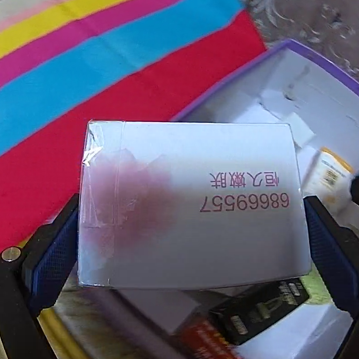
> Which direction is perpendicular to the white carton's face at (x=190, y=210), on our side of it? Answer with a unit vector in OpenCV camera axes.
(0.05, -0.23, -0.97)
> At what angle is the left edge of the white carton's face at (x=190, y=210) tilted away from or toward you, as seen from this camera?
toward by 5 degrees
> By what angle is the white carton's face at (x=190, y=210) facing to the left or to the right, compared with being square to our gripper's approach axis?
right by 7 degrees
